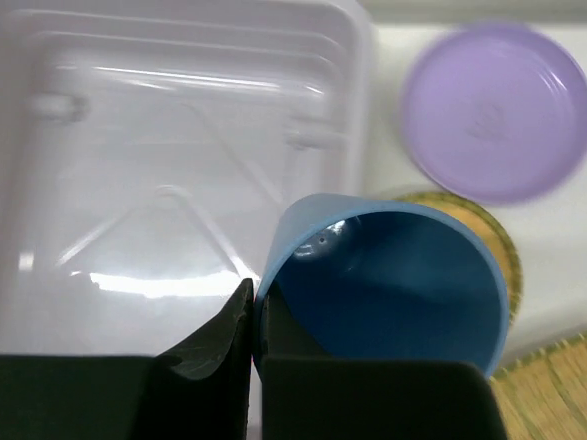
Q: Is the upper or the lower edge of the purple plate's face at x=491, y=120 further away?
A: Upper.
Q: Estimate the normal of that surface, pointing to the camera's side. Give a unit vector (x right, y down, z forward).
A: x=-0.02, y=-0.13, z=-0.99
